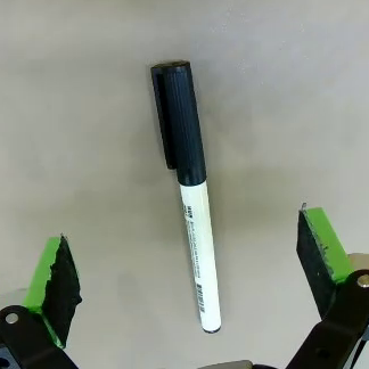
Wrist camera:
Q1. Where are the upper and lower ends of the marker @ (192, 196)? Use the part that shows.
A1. (168, 62) and (215, 331)

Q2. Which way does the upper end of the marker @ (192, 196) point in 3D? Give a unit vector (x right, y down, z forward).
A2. [-0.16, -0.88, -0.45]

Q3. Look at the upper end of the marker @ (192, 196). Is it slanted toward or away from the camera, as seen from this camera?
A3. toward

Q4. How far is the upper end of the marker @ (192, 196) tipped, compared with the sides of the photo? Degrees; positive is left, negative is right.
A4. 10

